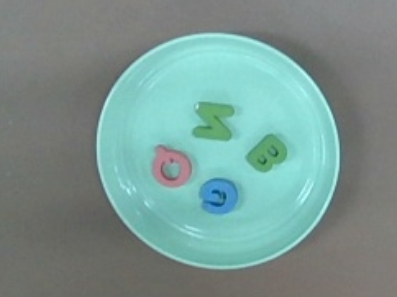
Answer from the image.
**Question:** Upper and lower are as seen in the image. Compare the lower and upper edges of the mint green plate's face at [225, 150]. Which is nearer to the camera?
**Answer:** Upper

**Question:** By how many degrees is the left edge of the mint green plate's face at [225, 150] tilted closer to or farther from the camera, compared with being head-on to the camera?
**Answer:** 7° farther

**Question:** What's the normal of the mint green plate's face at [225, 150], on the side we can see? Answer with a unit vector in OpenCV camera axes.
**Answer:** [-0.17, 0.20, -0.96]

